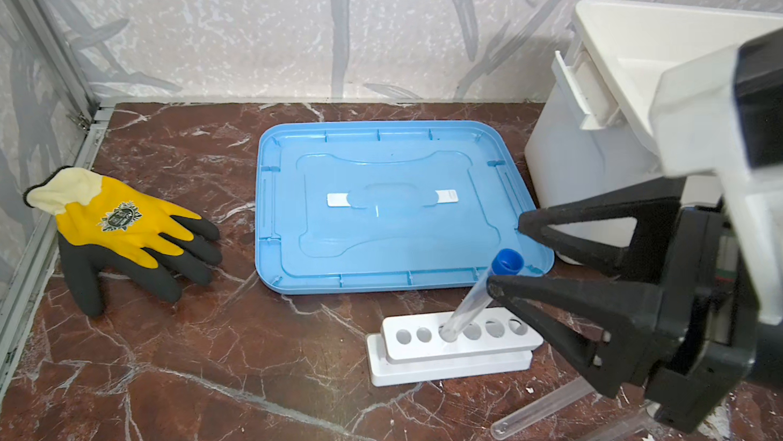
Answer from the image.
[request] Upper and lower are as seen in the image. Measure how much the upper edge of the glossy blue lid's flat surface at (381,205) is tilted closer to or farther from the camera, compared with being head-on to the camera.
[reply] 41 deg farther.
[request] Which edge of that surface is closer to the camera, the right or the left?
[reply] Left.
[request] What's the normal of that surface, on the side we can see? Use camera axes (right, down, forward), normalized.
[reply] (0.18, -0.62, -0.76)
